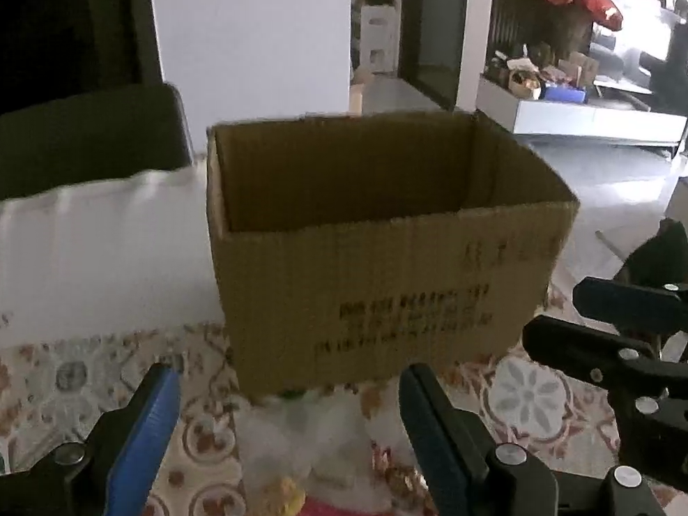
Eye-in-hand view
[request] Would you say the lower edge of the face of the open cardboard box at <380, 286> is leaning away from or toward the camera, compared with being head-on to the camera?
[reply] away from the camera
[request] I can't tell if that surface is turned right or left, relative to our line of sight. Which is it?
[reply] right
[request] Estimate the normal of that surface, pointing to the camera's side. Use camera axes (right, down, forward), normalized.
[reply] x=0.23, y=0.65, z=-0.73
